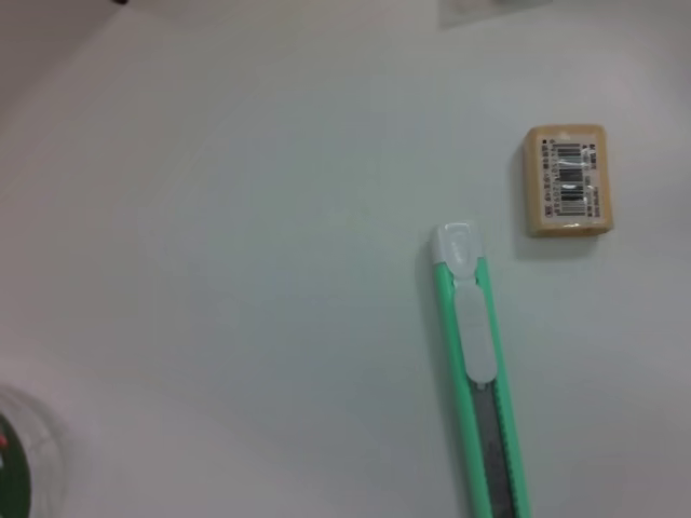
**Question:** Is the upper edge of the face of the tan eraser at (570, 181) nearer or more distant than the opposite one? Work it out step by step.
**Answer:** Normal (right, down, forward): (-0.01, -0.19, -0.98)
Result: More distant

